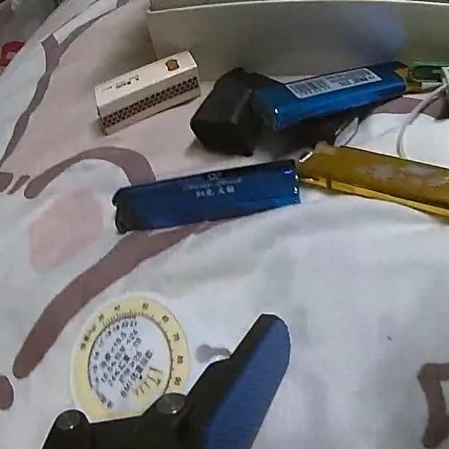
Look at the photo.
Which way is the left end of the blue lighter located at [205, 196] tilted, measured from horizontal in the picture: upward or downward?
Down.
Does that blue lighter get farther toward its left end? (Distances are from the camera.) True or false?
True.
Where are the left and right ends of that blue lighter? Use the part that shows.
[114, 214] and [298, 181]
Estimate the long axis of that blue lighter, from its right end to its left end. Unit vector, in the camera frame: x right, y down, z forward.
x=-0.97, y=0.16, z=0.18
